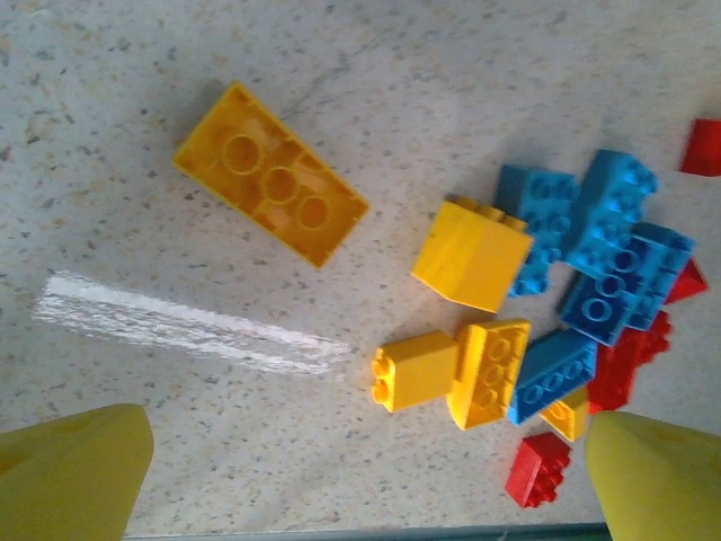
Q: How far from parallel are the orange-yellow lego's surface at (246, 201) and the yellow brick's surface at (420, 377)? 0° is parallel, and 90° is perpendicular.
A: 8°
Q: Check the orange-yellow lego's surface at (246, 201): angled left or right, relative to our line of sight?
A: Right
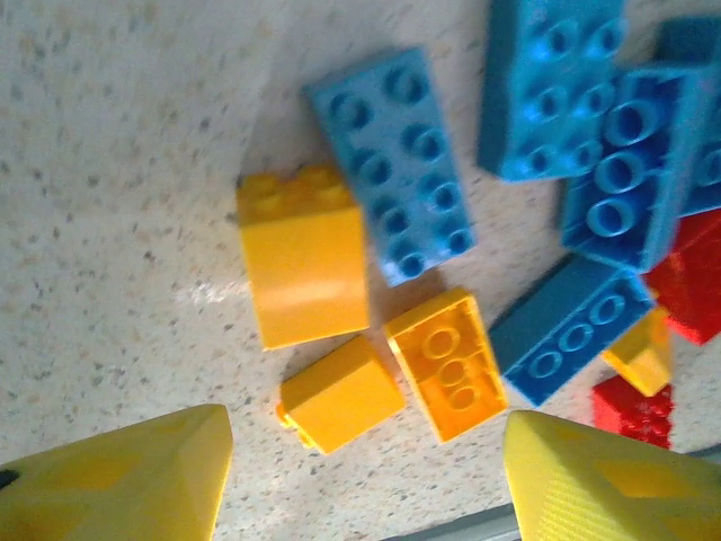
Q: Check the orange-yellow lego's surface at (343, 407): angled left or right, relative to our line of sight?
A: Right
